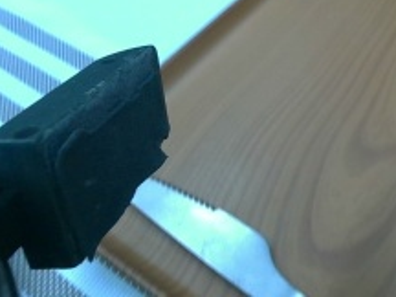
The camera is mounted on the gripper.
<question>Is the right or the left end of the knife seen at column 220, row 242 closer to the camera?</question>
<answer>the right end</answer>
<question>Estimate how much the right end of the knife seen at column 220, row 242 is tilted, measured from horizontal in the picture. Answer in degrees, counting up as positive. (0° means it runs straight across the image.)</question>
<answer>-34</answer>
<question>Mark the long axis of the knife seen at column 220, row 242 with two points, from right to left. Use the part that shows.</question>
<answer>column 302, row 296 and column 138, row 187</answer>
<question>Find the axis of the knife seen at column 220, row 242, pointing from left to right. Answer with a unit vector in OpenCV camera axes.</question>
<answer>[0.74, 0.46, -0.48]</answer>
